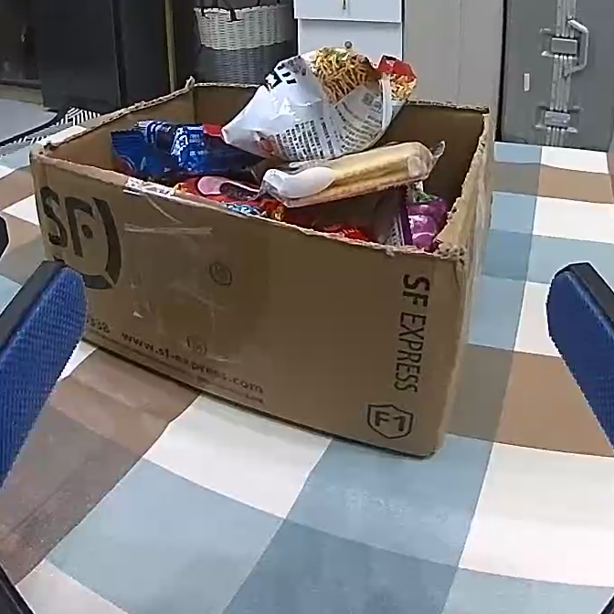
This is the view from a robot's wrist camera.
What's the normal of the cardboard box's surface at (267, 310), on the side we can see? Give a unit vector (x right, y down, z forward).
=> x=-0.41, y=0.56, z=-0.72
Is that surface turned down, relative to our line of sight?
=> yes
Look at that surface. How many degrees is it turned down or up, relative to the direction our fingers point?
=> down by 4°
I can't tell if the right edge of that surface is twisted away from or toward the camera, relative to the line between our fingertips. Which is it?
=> toward
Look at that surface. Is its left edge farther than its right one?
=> yes
